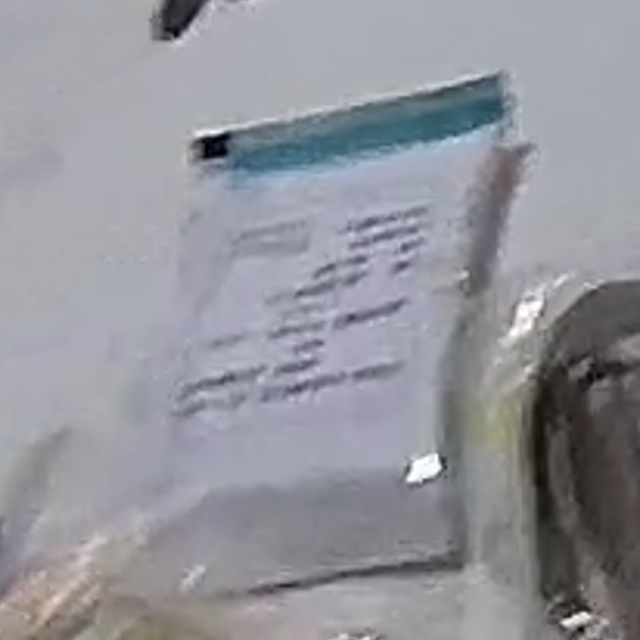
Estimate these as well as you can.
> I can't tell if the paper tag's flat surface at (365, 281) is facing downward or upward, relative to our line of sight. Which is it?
up
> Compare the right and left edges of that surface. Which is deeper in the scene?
left
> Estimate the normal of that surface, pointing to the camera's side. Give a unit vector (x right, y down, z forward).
(-0.39, -0.68, -0.62)
